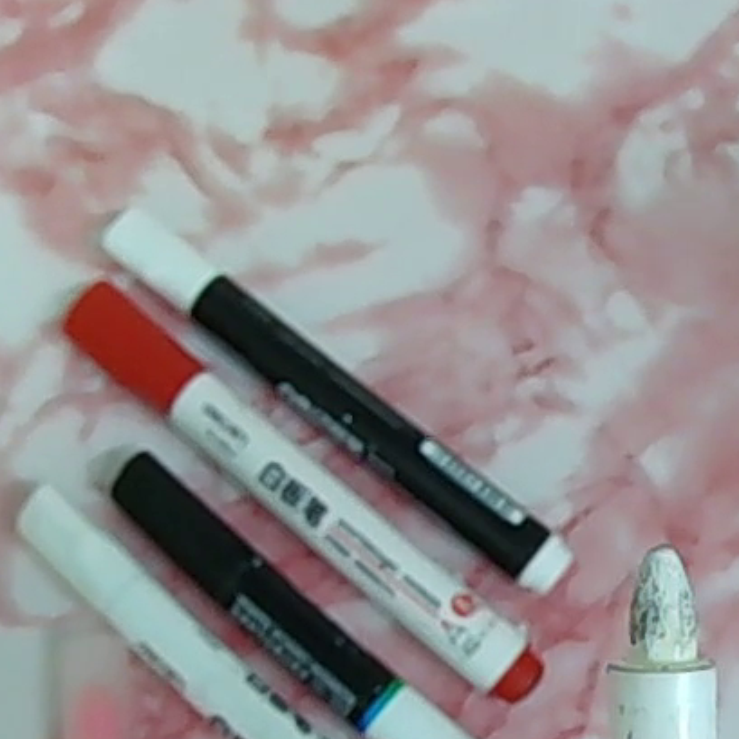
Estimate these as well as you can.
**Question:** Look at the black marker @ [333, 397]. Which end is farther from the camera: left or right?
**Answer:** The left end.

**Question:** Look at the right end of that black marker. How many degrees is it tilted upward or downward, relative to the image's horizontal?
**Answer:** 39 degrees downward.

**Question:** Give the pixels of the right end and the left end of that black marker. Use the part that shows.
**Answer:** [560, 577] and [114, 218]

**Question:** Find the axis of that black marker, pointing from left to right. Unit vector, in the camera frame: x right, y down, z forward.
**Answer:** [0.77, 0.61, -0.21]

